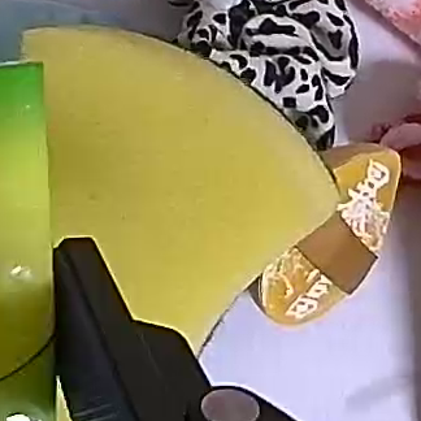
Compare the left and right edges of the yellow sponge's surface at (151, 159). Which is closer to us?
right
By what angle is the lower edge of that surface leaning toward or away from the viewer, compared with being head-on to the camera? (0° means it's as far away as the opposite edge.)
away by 2 degrees
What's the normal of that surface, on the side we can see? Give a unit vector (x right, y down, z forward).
(-0.19, 0.09, -0.98)
